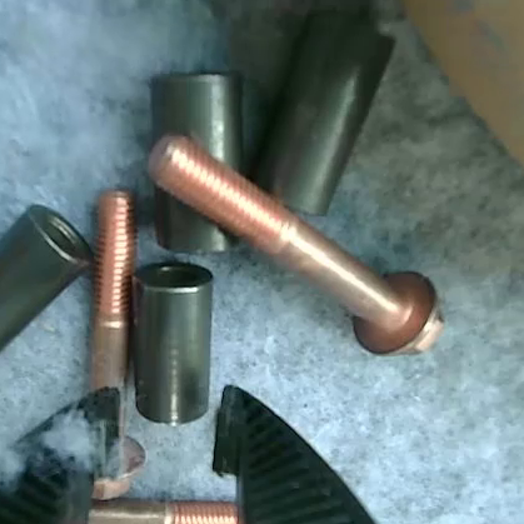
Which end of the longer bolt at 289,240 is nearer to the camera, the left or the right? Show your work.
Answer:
Ends: right 434,342; left 154,146
Axis, left to right (right, down, forward): (0.71, 0.48, 0.51)
Result: left
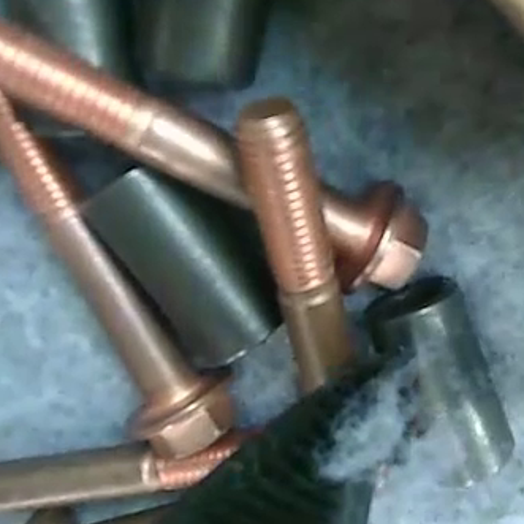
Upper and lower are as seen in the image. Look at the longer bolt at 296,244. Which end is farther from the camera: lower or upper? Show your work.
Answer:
Ends: lower 330,385; upper 262,101
Axis, upper to lower (right, down, forward): (0.22, 0.82, 0.52)
Result: lower
